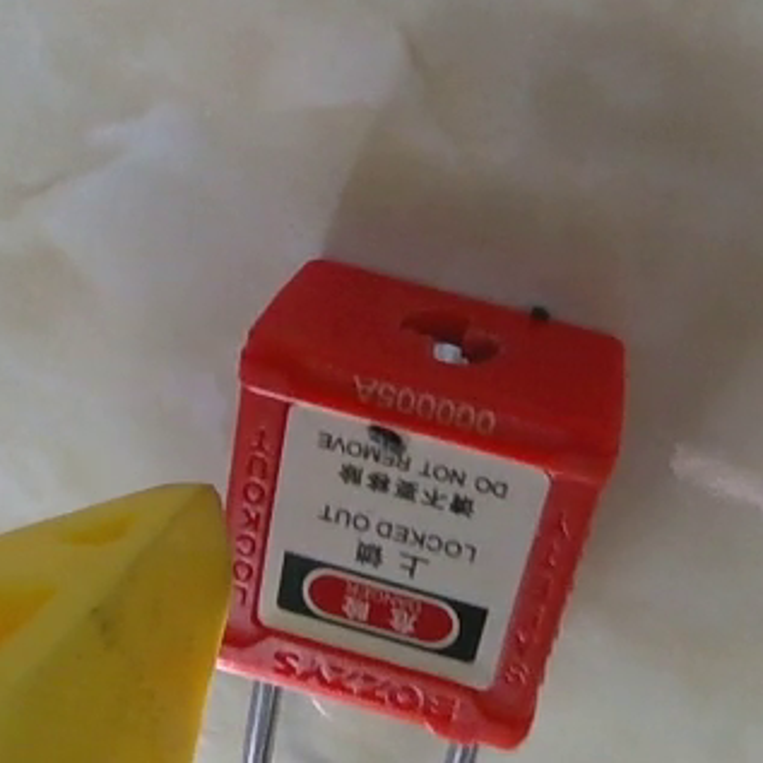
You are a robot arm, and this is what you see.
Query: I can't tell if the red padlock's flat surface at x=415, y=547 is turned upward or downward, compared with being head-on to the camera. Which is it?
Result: Down
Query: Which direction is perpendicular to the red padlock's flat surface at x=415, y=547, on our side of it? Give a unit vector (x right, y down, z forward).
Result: x=-0.25, y=0.49, z=-0.84
